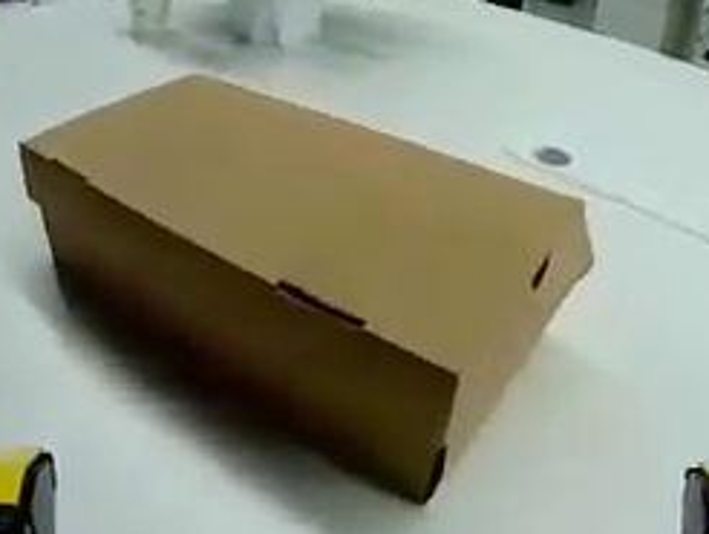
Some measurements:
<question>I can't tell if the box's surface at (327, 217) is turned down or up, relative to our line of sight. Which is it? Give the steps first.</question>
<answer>Normal (right, down, forward): (0.05, -0.80, -0.60)
Result: up</answer>
